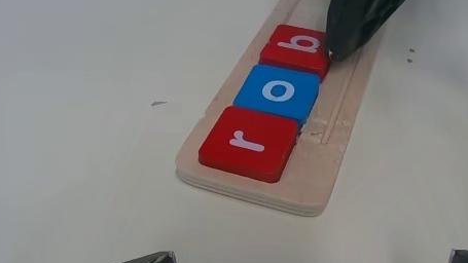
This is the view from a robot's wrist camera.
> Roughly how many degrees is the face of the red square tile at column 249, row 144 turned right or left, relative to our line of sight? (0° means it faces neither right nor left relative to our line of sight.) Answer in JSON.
{"direction": "left", "degrees": 2}
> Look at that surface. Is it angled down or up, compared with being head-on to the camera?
up
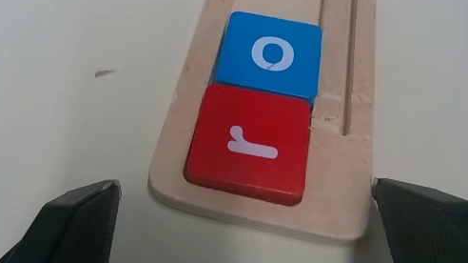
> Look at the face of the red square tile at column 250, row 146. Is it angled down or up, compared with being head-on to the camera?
up
